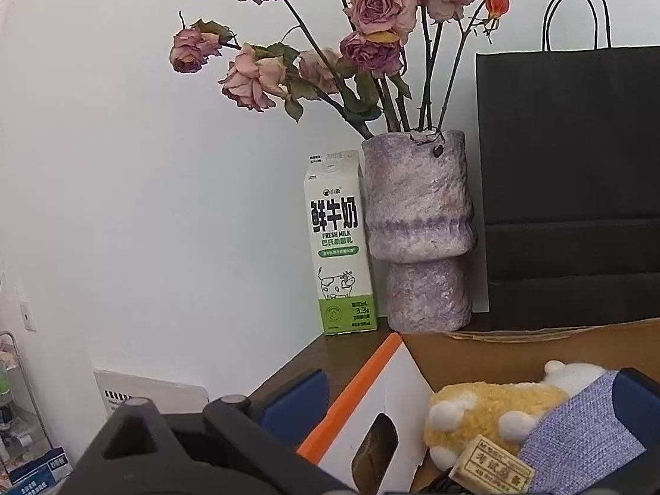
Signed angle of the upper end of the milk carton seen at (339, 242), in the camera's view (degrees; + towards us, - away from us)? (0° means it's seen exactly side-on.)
5
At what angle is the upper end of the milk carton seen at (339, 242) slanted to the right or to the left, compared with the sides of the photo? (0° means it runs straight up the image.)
Left by 7 degrees
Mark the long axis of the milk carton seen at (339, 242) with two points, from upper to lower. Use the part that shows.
(329, 152) and (352, 332)
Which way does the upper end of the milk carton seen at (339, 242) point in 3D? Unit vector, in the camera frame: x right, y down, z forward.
[-0.13, -0.99, -0.09]
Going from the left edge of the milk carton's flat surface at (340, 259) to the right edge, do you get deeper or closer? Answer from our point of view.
Closer
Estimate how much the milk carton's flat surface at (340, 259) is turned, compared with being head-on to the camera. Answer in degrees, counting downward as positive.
9
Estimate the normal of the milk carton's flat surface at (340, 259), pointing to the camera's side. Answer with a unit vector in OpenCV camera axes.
[-0.19, 0.12, -0.97]
